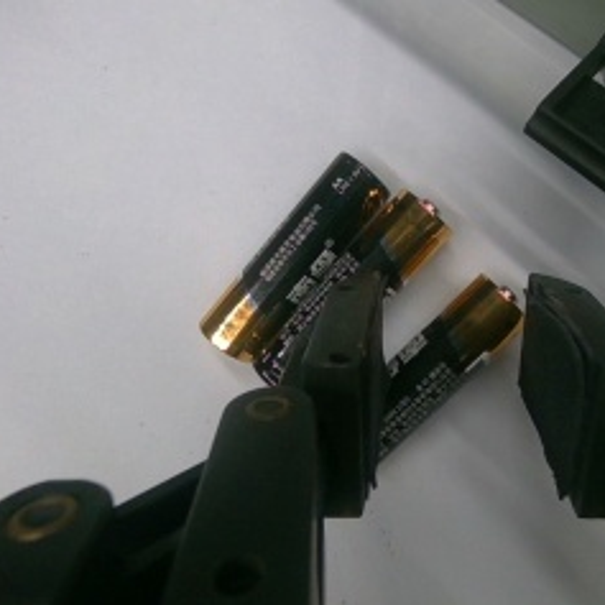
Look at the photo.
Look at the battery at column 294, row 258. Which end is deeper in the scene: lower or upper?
Lower

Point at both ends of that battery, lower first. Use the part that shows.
column 218, row 346 and column 369, row 171

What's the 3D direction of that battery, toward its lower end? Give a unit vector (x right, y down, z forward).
[-0.64, 0.74, 0.21]

